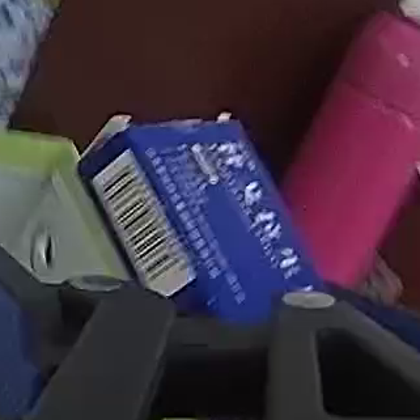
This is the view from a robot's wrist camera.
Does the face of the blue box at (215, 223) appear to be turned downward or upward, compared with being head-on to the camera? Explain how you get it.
Normal (right, down, forward): [0.60, -0.55, -0.58]
Result: up
